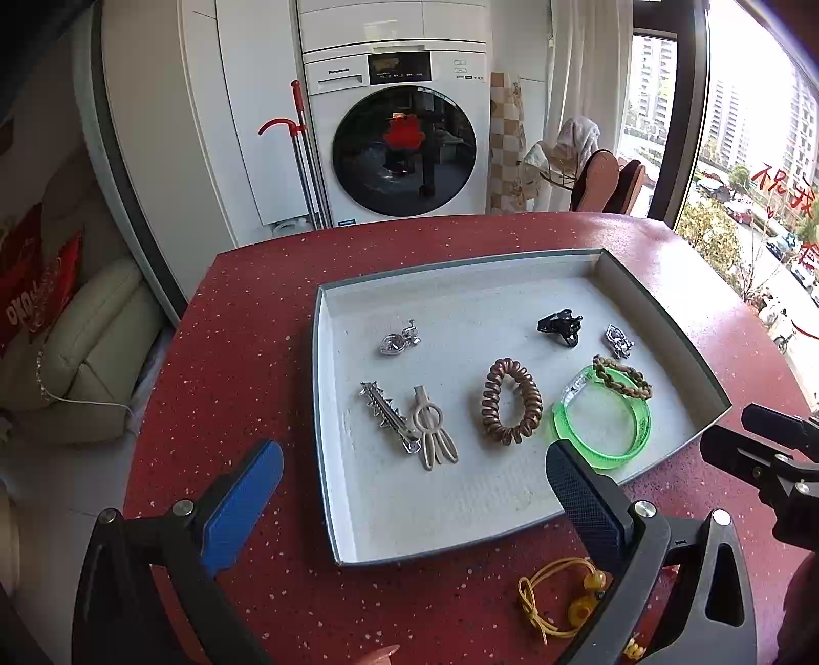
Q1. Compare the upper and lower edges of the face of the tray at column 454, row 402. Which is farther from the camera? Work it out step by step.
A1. Normal (right, down, forward): x=-0.06, y=-0.69, z=-0.72
Result: Upper

